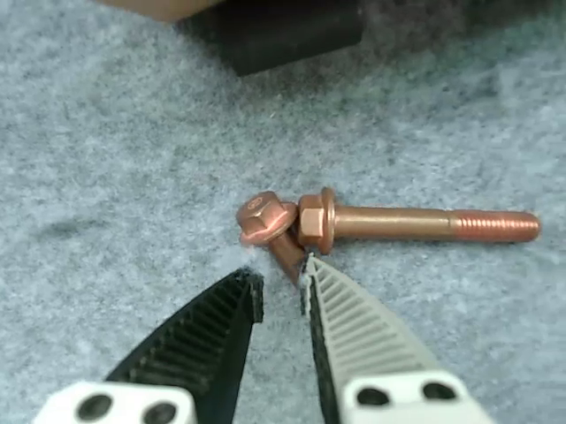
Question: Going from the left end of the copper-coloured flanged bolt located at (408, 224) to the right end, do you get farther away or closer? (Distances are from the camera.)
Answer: farther away

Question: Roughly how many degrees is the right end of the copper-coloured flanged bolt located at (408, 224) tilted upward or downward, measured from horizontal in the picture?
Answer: 1 degree down

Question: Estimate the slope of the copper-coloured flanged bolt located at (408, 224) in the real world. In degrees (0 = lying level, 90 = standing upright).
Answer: 6 degrees

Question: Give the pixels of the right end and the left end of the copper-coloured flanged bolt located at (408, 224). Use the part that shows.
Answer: (539, 227) and (298, 222)

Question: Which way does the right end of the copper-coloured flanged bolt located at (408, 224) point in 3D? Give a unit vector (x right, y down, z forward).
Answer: [1.00, 0.02, 0.08]

